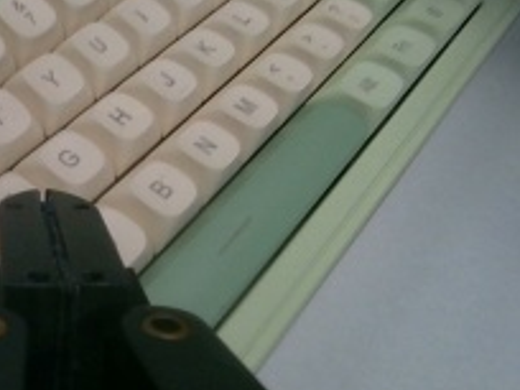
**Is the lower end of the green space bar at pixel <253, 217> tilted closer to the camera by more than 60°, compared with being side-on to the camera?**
No

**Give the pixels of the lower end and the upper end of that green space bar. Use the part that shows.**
<169, 316> and <347, 106>

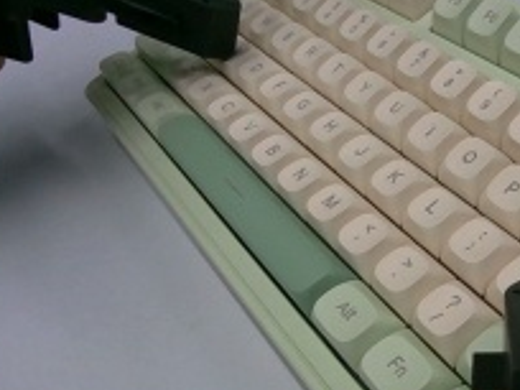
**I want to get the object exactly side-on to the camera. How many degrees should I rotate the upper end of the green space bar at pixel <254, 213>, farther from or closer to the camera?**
Turn it 54° closer to the camera

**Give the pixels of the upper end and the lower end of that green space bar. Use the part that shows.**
<169, 118> and <328, 297>

